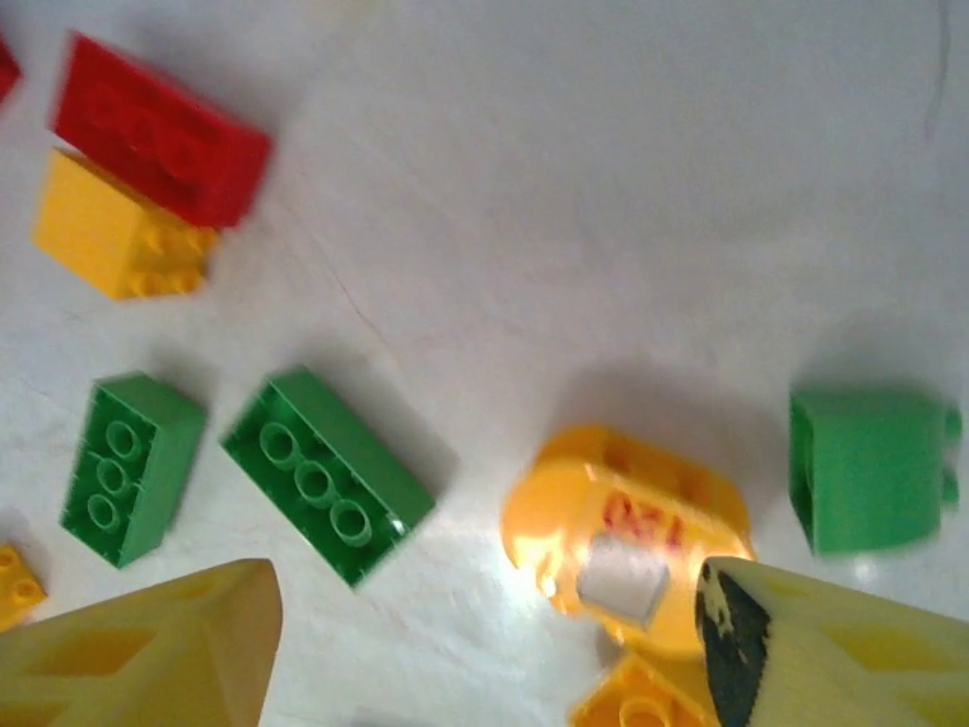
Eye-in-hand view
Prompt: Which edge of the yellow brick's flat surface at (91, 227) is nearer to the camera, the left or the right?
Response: Right

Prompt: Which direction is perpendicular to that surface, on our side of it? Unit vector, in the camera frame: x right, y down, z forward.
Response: x=-0.32, y=0.18, z=-0.93

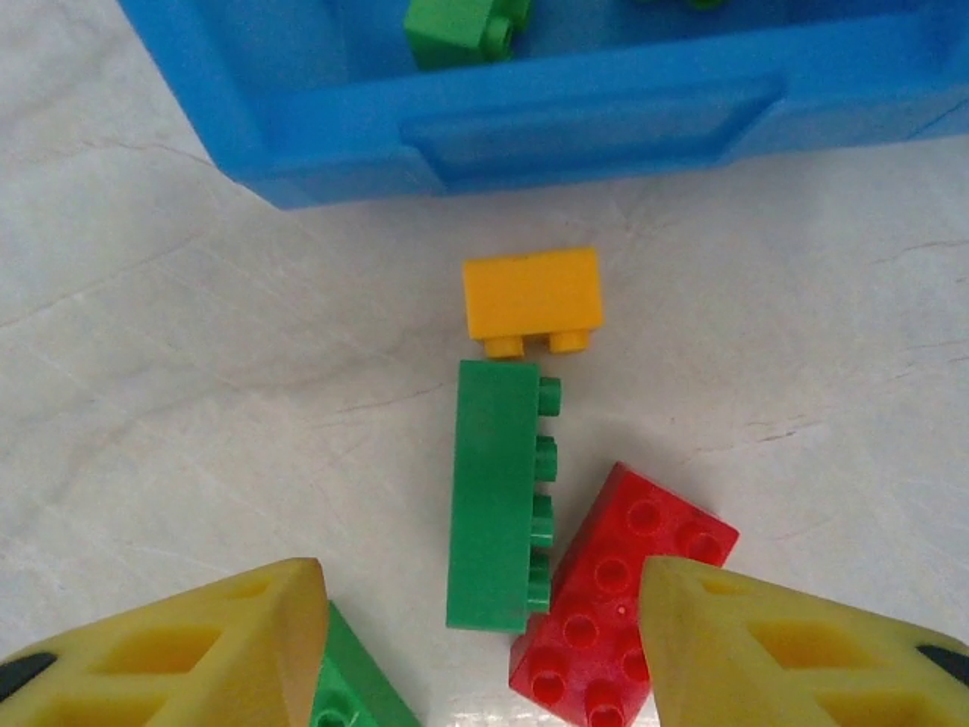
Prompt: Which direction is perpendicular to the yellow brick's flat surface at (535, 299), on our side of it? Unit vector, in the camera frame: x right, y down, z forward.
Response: x=-0.09, y=0.04, z=-0.99

